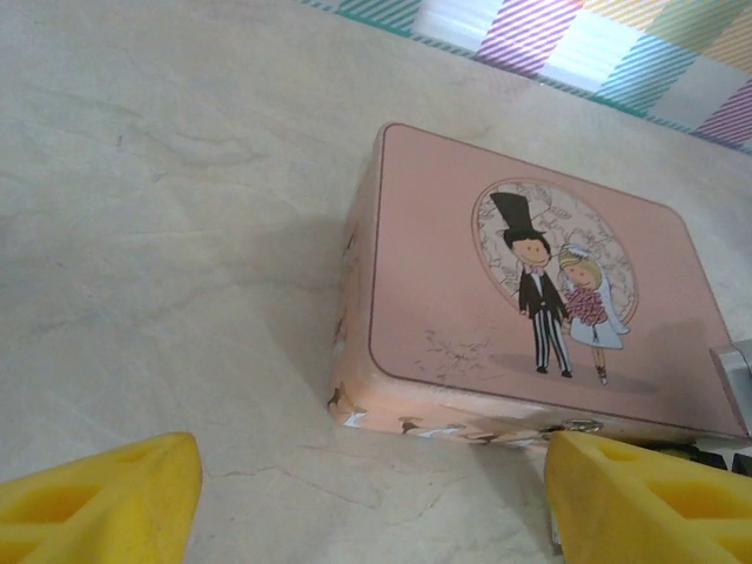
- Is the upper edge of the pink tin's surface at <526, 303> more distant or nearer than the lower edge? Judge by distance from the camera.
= More distant
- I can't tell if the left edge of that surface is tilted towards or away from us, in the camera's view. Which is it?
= Towards
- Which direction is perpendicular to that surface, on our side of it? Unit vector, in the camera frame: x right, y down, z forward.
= [0.31, -0.49, -0.81]
